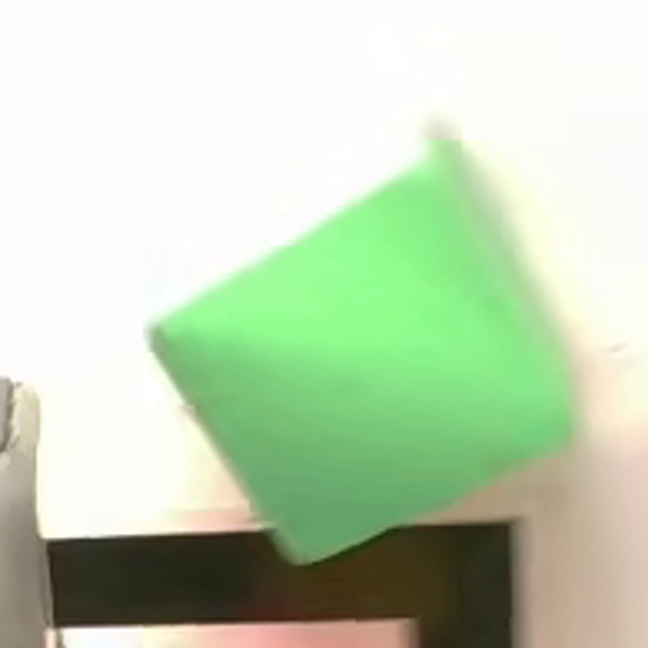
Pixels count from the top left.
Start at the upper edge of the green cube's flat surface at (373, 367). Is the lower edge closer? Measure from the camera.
No.
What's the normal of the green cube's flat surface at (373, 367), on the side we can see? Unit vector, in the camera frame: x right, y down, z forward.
[-0.02, 0.28, -0.96]
